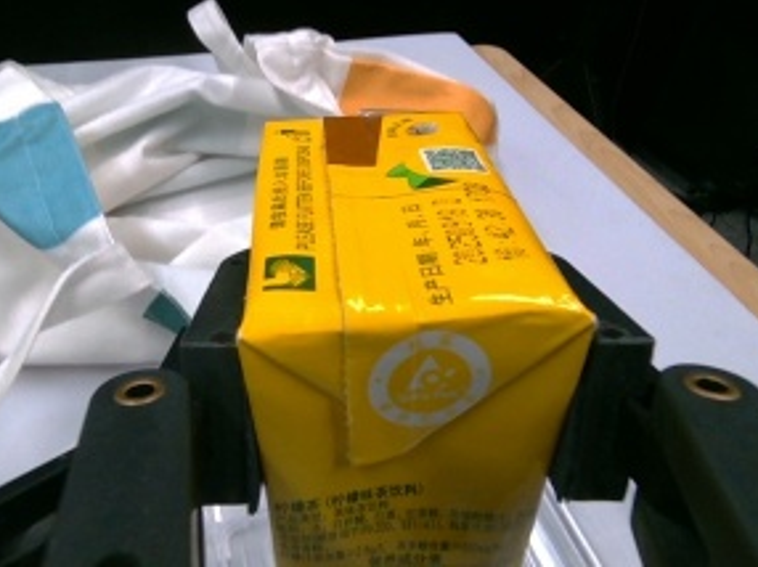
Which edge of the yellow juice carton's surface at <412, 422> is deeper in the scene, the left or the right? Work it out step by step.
Normal (right, down, forward): [0.13, 0.57, -0.81]
Result: The right edge.

